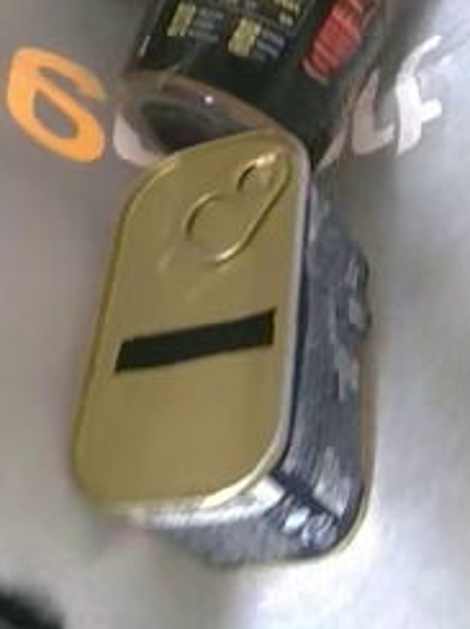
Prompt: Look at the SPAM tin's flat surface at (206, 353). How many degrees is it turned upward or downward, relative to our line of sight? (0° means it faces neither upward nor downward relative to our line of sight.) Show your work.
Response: Normal (right, down, forward): (-0.32, -0.36, -0.87)
Result: up by 20°

